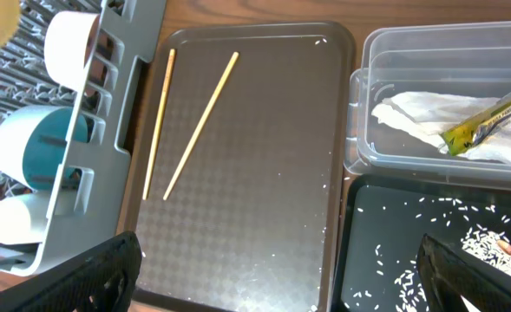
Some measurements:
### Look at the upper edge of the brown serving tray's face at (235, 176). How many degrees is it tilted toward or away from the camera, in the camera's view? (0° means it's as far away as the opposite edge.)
7 deg away

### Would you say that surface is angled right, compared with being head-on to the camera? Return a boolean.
false

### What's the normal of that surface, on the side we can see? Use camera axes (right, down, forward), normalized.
[-0.30, -0.19, -0.93]

